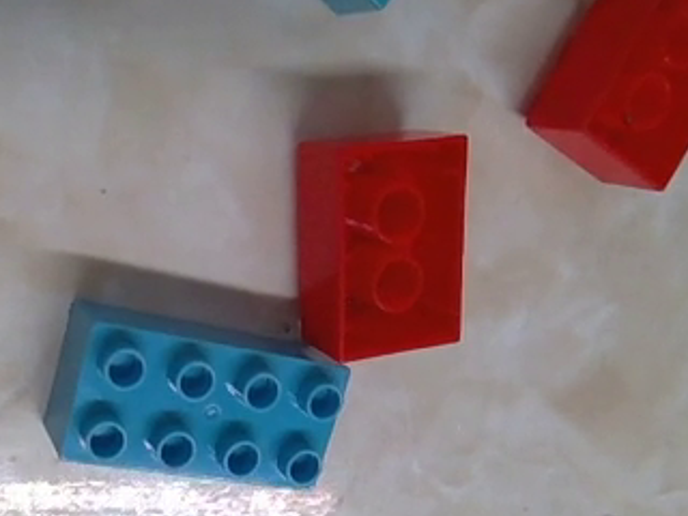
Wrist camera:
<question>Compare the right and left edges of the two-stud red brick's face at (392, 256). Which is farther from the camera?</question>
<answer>Right.</answer>
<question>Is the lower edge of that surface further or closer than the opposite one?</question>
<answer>Further.</answer>
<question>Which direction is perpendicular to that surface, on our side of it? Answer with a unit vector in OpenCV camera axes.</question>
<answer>[0.44, 0.18, -0.88]</answer>
